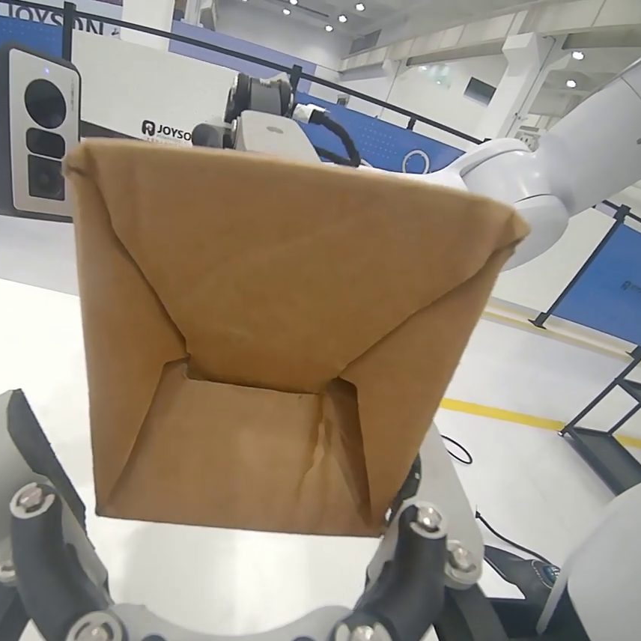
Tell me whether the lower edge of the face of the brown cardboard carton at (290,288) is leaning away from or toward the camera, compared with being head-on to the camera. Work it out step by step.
Normal (right, down, forward): [0.13, 0.50, -0.86]
Result: Away
